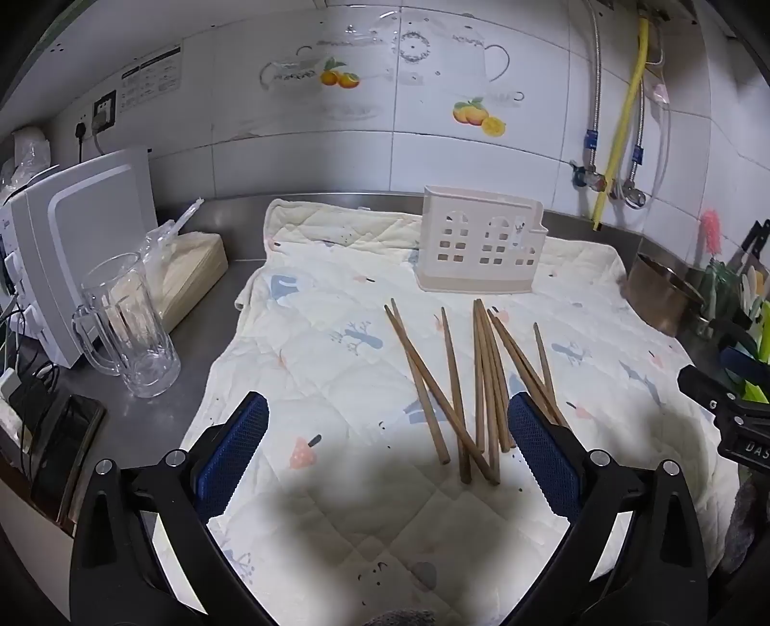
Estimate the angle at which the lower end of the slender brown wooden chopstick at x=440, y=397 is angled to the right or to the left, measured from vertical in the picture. right by 32°
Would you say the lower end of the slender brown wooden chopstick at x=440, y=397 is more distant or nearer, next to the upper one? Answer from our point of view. nearer
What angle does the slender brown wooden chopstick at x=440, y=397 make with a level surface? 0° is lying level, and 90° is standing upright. 0°
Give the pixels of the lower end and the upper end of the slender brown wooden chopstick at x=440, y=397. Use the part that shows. x=495, y=485 and x=383, y=306
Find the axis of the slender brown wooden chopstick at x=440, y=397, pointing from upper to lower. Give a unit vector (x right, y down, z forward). (0.34, 0.55, -0.76)
